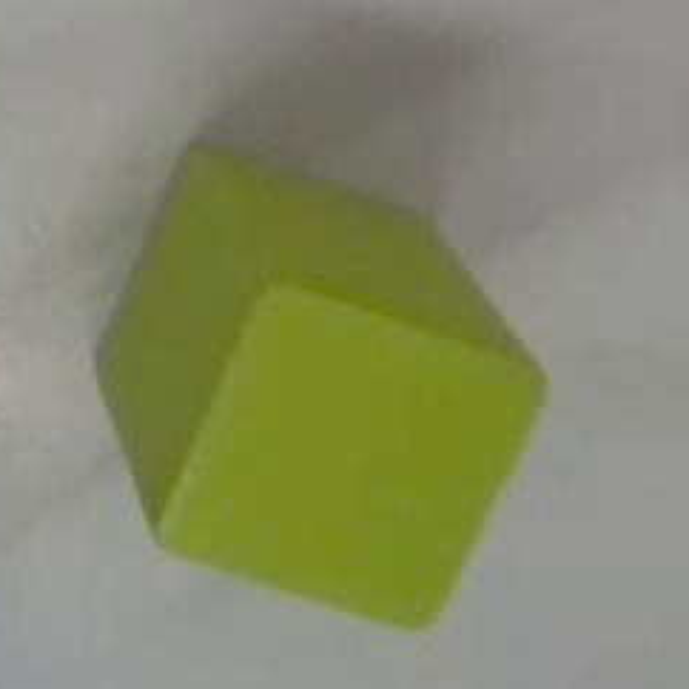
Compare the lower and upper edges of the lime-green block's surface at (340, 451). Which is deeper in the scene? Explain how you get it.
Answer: Normal (right, down, forward): [0.27, 0.48, -0.83]
Result: The lower edge.
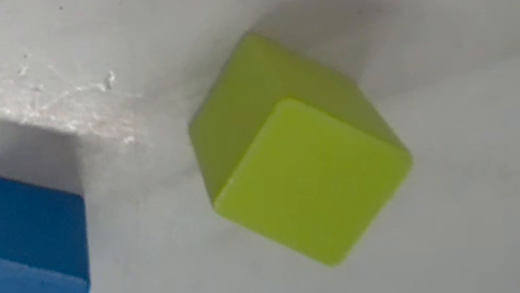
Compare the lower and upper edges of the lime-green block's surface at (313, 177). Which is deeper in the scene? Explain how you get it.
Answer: Normal (right, down, forward): [0.21, 0.51, -0.83]
Result: The lower edge.
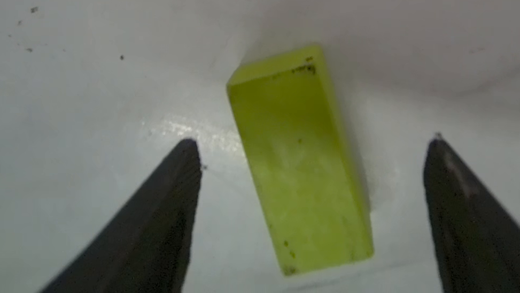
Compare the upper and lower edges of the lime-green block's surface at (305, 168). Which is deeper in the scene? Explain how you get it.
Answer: Normal (right, down, forward): [-0.23, 0.53, -0.82]
Result: The lower edge.
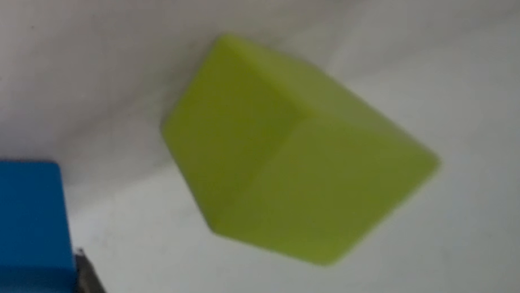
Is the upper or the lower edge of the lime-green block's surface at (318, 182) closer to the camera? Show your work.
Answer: Normal (right, down, forward): [0.43, 0.60, -0.67]
Result: The upper edge.
